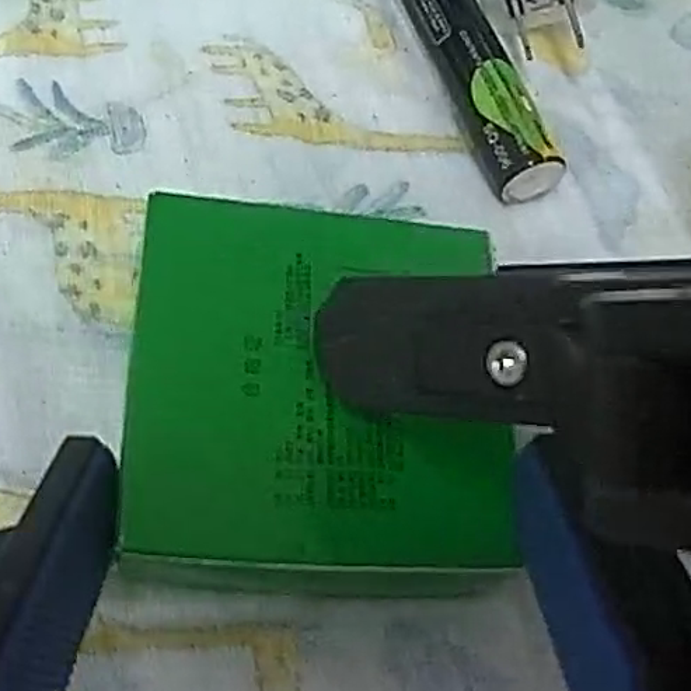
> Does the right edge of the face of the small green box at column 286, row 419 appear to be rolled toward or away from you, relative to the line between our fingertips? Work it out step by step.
Normal (right, down, forward): x=0.20, y=-0.38, z=-0.90
Line between the fingertips: x=1.00, y=0.00, z=0.03
Result: away
